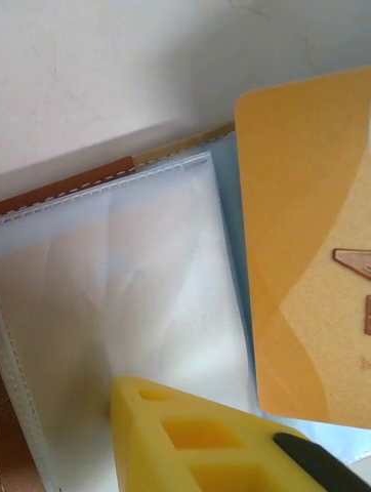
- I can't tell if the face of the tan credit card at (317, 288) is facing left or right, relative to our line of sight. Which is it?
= right
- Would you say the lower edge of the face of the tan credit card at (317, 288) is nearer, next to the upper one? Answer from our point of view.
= no
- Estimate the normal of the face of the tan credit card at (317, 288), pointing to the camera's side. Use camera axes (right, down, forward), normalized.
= [0.09, 0.32, -0.94]
